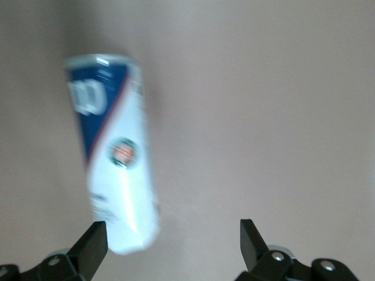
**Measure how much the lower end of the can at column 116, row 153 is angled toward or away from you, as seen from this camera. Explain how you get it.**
Ends: lower column 132, row 252; upper column 102, row 53
Axis, upper to lower (right, down, forward): (0.10, 0.98, 0.16)
Result: away by 12°

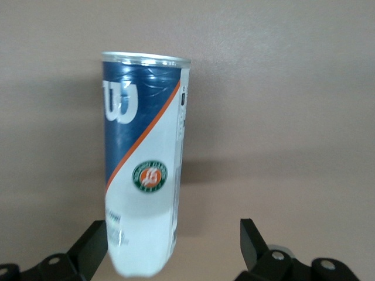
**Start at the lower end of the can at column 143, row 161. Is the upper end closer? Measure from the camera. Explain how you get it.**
Ends: upper column 145, row 53; lower column 142, row 277
Axis, lower to upper (right, down, forward): (0.07, -0.95, -0.30)
Result: yes

